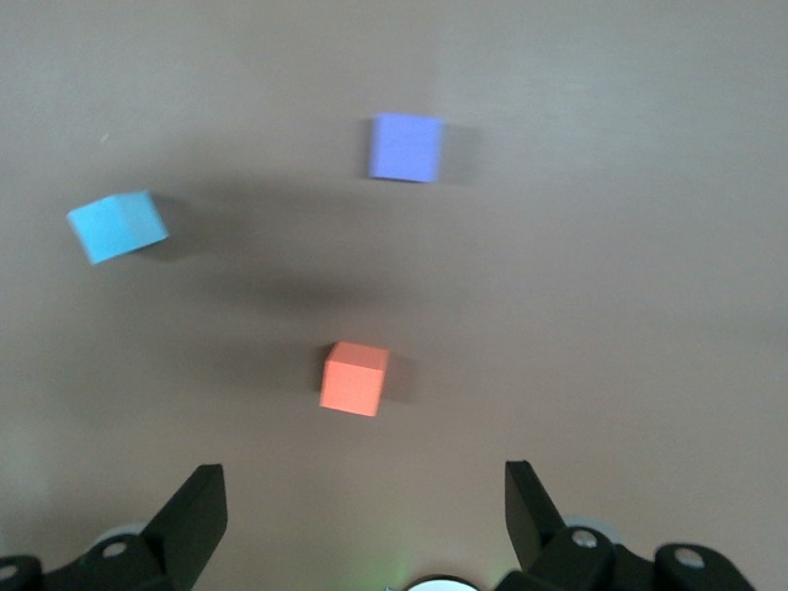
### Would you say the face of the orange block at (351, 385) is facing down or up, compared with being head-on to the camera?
down

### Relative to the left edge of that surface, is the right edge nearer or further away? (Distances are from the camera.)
nearer

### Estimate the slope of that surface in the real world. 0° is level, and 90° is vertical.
2°

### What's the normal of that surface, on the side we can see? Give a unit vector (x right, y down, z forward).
x=-0.09, y=0.27, z=-0.96

